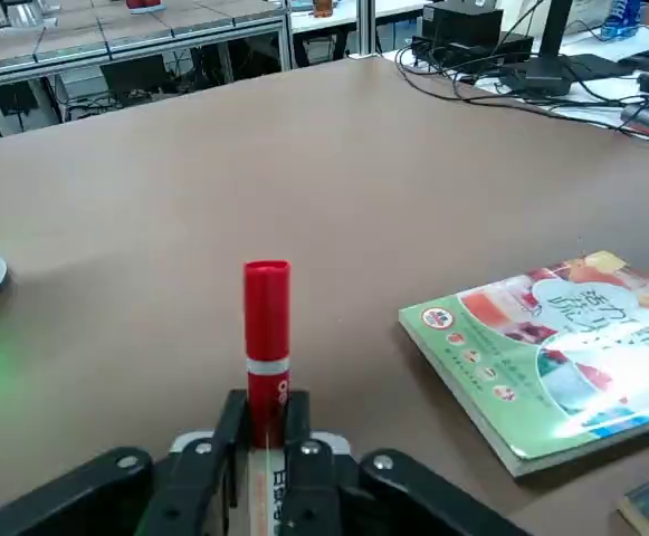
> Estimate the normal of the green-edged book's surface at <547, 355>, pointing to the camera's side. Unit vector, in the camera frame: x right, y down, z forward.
[-0.05, -0.81, -0.58]
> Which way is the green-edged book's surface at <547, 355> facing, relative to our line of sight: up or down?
Up
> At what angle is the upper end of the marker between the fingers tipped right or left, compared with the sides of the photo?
0°
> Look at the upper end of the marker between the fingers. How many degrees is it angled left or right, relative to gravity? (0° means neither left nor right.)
Right by 12°
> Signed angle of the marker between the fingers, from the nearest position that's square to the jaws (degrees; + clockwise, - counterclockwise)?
1
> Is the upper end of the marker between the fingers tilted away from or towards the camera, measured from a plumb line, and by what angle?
Away by 24°
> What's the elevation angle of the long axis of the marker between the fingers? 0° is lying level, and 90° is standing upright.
64°
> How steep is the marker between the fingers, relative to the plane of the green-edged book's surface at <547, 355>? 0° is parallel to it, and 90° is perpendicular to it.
67°
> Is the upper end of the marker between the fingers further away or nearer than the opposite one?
Nearer
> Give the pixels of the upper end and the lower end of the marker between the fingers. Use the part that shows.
<267, 260> and <268, 447>
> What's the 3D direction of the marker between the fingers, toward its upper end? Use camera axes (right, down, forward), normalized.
[0.02, -0.98, -0.22]
